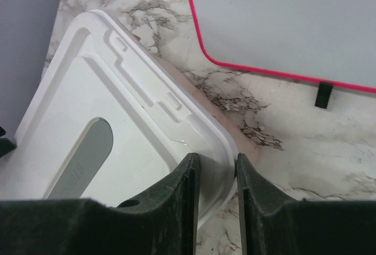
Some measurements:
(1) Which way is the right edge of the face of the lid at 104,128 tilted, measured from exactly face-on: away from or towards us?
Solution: Towards
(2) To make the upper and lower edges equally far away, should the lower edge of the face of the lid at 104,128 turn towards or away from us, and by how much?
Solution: Turn it away from us by 3°
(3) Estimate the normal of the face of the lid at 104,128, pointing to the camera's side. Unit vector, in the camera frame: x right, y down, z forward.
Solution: (-0.58, -0.04, -0.82)
